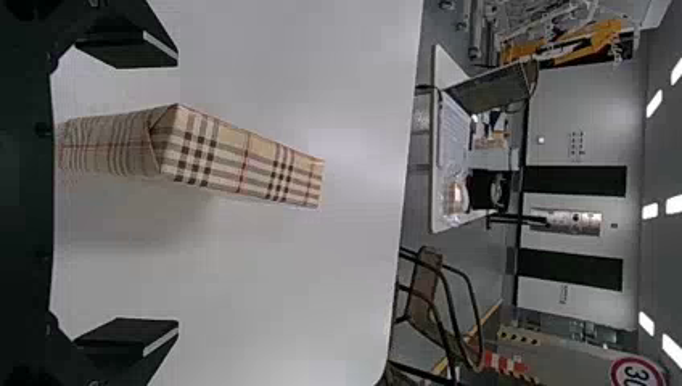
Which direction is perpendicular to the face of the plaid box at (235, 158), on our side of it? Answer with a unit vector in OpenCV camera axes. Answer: (0.85, 0.09, -0.53)
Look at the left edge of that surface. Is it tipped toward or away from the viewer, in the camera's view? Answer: Toward the viewer.
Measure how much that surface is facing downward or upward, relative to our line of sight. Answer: Downward by 2°.
